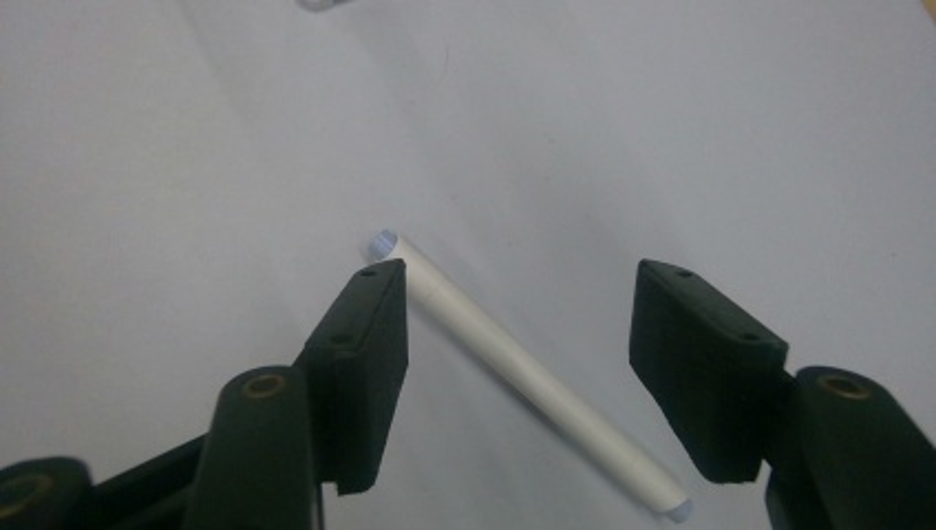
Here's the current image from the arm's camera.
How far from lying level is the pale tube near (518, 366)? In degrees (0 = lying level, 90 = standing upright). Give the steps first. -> Ends: left (375, 237); right (686, 519)
Axis, right to left (right, down, forward): [-0.74, -0.67, -0.01]
Up: [0.17, -0.18, -0.97]
Result: 0 degrees.
